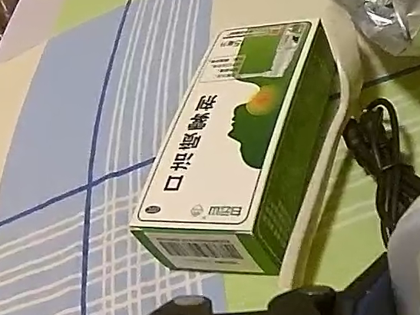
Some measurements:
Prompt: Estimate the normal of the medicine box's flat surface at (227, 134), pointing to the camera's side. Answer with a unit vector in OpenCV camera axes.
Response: (-0.41, -0.63, -0.66)

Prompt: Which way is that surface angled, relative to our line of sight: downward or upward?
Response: Upward.

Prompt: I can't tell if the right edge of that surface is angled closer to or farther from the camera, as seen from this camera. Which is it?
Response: Closer to the camera.

